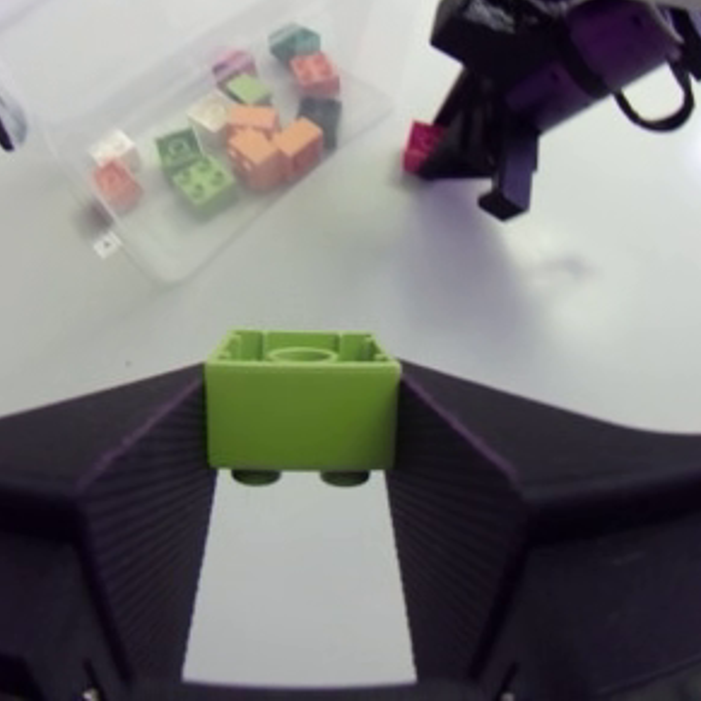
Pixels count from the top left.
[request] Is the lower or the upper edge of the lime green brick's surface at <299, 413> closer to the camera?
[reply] upper
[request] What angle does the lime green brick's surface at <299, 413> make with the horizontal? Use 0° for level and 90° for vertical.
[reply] 36 degrees
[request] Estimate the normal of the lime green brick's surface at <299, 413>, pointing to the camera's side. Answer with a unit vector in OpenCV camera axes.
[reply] x=0.10, y=0.25, z=-0.96
